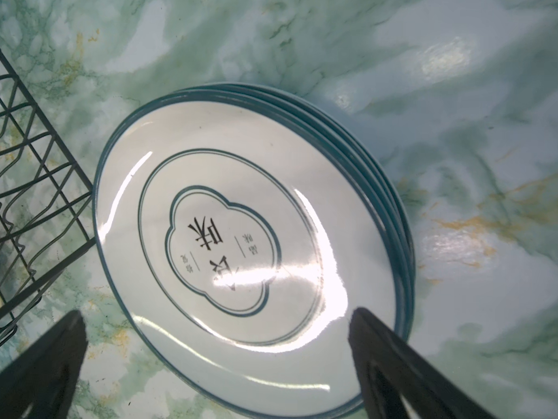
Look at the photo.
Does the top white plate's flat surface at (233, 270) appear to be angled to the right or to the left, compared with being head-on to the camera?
To the left.

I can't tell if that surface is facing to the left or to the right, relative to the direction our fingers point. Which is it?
To the left.

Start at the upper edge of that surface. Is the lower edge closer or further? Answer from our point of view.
Further.

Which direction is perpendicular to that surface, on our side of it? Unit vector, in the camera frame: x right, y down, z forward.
x=-0.27, y=0.39, z=-0.88

